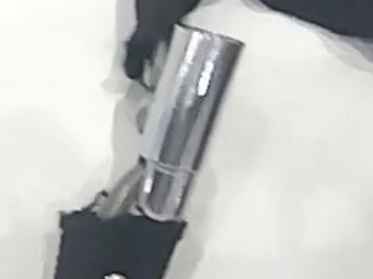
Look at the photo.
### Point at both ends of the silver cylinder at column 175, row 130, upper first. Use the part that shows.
column 209, row 30 and column 142, row 229

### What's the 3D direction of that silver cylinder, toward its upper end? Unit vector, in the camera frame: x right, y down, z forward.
x=0.32, y=-0.95, z=-0.03

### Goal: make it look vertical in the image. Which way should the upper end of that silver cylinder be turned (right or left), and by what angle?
Turn it left by 19 degrees

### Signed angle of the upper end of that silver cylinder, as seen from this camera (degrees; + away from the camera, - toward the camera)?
-1

